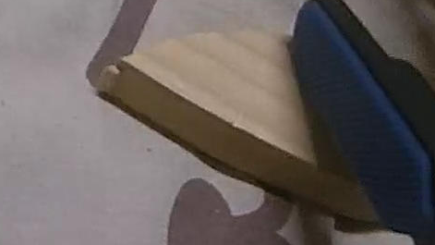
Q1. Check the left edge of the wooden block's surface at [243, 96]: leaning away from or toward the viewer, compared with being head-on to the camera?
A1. toward

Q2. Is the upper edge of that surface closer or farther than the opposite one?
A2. farther

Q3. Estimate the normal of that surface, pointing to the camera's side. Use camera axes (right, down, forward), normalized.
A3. (0.37, -0.37, -0.85)

